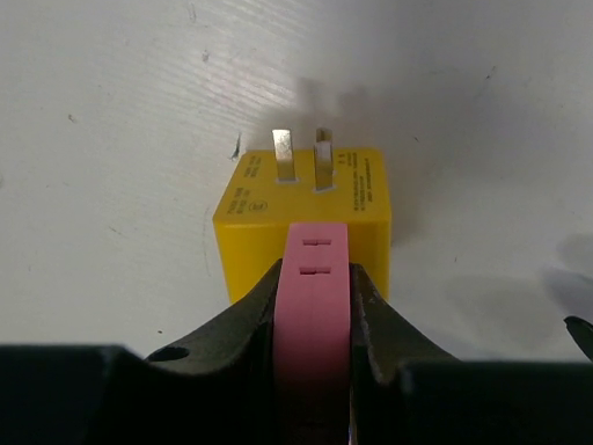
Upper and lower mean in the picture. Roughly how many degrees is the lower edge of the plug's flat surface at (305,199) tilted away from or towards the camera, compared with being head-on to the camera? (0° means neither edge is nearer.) Towards the camera by 60 degrees
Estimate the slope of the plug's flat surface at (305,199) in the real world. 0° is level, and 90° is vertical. 89 degrees
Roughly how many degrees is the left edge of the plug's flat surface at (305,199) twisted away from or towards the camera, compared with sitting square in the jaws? Away from the camera by 2 degrees
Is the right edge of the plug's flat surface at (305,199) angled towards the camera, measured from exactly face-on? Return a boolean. True
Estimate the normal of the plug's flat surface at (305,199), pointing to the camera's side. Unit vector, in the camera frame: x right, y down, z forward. [-0.09, -0.83, -0.55]
